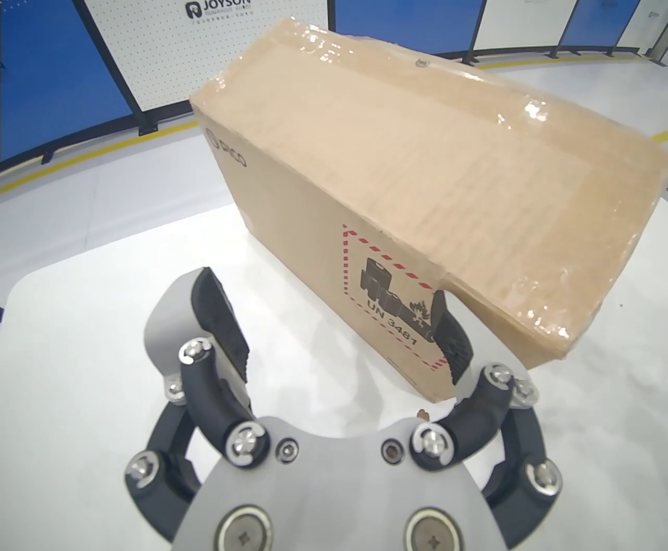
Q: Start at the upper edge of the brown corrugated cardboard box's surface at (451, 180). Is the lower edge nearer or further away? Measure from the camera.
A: Nearer
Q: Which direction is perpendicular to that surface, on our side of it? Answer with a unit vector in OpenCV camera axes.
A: [-0.21, -0.35, -0.91]
